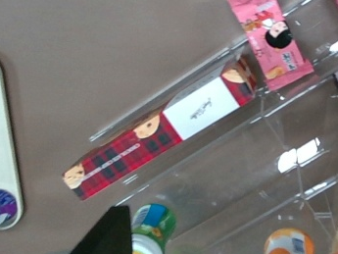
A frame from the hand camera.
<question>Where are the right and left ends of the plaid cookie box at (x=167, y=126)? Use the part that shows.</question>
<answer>(x=252, y=72) and (x=69, y=189)</answer>
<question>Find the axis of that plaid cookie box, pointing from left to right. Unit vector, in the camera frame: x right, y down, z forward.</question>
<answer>x=0.78, y=-0.50, z=-0.39</answer>
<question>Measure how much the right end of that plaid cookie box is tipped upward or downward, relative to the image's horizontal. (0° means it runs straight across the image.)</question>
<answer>32 degrees up.</answer>
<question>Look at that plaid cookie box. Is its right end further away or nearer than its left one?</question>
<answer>Nearer.</answer>
